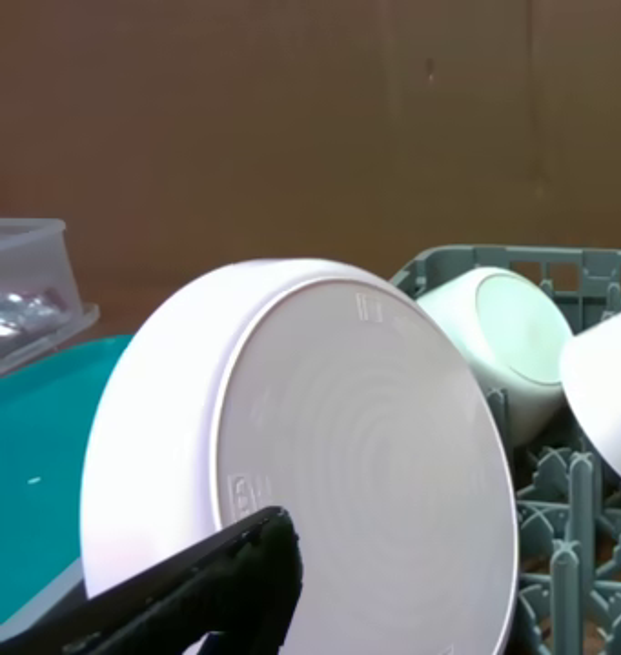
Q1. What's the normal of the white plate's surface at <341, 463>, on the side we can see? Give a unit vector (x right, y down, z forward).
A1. (0.71, -0.34, -0.62)

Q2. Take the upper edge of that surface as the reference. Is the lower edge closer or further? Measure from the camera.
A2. closer

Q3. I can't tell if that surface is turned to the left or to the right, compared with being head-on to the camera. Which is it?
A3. to the right

